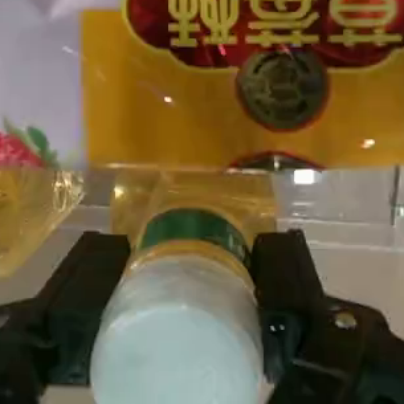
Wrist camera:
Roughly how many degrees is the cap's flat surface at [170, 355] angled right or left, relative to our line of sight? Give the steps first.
Normal (right, down, forward): x=-0.04, y=0.26, z=-0.96
Result: Left by 6°.
